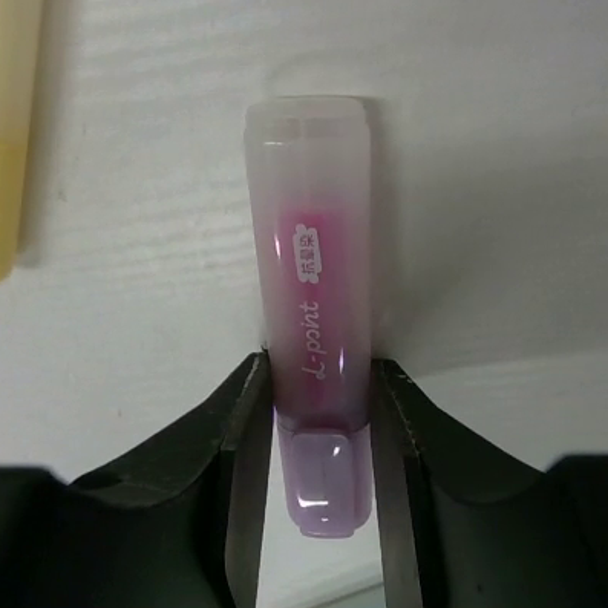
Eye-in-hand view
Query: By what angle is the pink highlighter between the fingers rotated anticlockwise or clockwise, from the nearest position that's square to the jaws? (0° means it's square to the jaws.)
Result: 2° anticlockwise.
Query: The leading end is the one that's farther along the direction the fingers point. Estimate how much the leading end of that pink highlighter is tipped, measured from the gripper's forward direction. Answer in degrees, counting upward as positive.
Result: 69
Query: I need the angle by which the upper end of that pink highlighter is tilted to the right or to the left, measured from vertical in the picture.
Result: 4° left.
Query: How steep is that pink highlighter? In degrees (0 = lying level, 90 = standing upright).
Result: 6°.
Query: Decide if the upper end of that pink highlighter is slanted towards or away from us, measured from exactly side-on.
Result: Towards.
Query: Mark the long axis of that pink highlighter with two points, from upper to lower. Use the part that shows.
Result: 301,97 and 331,537
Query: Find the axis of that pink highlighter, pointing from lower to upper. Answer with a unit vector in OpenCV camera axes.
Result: (-0.07, -0.87, -0.49)
